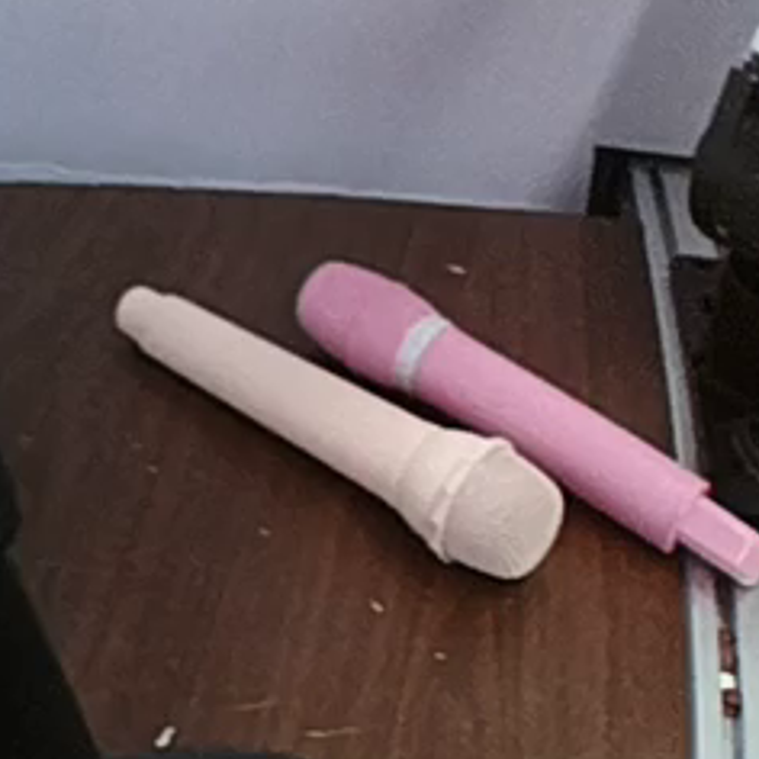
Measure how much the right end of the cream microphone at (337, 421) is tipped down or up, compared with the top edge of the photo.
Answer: Down by 29°
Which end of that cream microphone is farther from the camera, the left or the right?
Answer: The left end
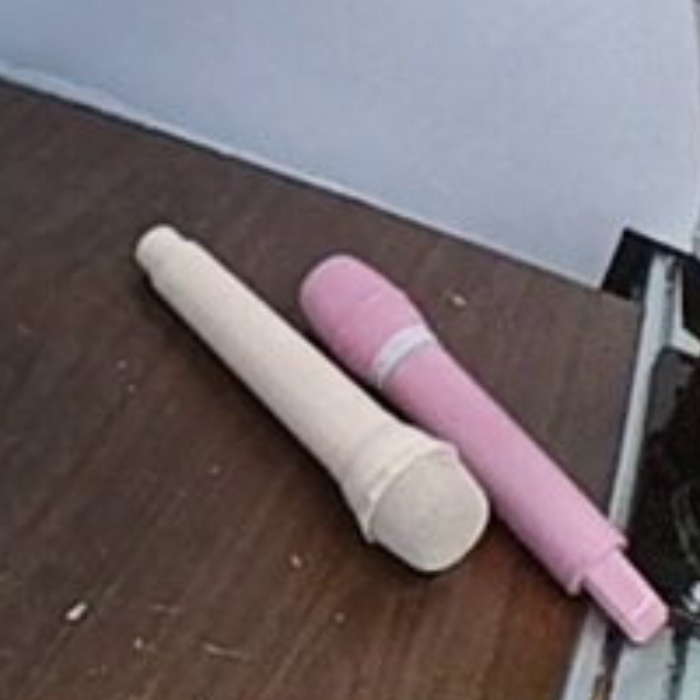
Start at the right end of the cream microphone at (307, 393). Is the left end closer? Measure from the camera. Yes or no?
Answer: No
